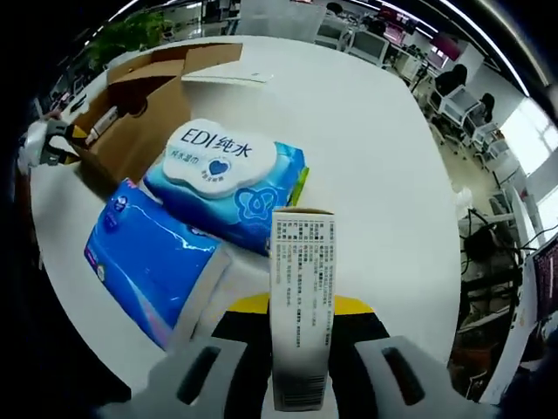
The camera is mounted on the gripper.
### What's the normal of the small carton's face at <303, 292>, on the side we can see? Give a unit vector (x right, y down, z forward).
(0.03, -0.20, -0.98)

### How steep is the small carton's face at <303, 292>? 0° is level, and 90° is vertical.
14 degrees.

